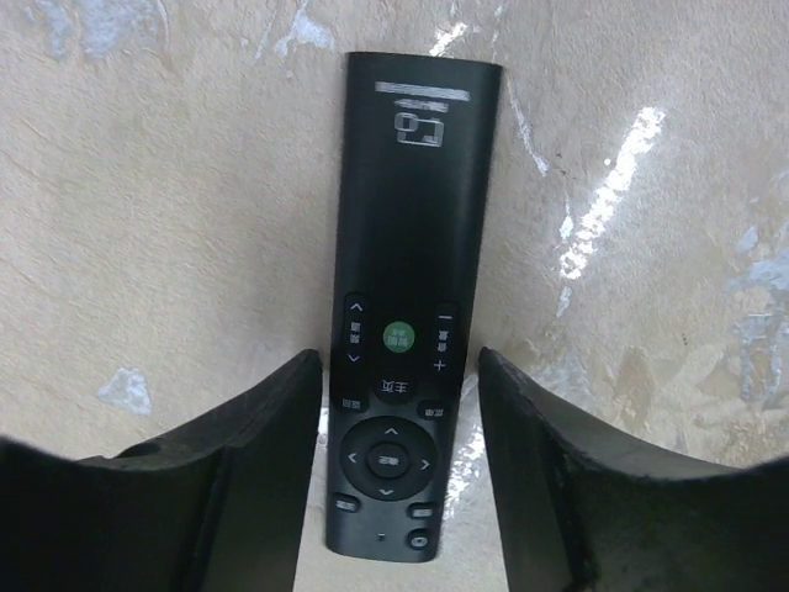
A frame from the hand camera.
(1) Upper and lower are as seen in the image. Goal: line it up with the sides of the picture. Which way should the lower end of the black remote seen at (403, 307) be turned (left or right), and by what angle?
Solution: turn it 7° right
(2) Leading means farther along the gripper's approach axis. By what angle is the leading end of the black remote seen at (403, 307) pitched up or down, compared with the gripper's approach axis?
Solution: 55° up
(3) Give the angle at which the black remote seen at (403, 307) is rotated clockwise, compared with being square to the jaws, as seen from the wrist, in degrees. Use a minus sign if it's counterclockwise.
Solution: 8
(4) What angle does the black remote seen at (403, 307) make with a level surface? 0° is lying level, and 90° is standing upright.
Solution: 2°
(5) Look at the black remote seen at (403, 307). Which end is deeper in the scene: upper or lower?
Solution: lower
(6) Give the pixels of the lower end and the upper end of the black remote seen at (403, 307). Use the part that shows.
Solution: (371, 559) and (434, 56)
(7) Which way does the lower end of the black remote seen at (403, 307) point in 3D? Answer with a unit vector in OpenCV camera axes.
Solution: [-0.11, 0.96, 0.24]
